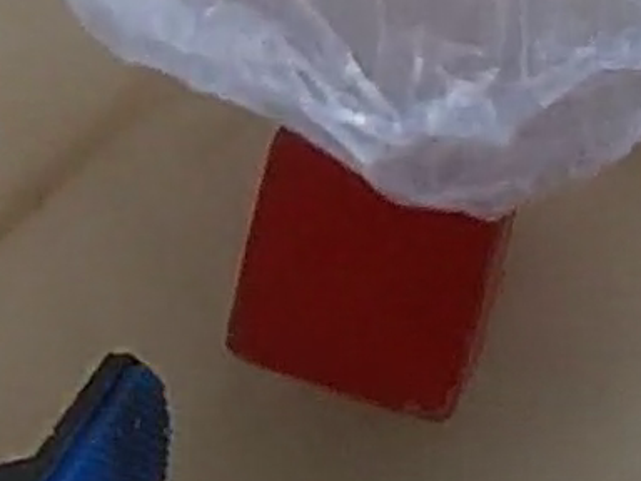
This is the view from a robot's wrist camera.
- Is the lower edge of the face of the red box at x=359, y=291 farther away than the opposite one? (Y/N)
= Y
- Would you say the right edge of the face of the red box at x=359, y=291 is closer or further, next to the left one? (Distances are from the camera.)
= closer
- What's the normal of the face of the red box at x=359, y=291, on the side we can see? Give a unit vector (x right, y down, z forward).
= x=-0.21, y=0.12, z=-0.97
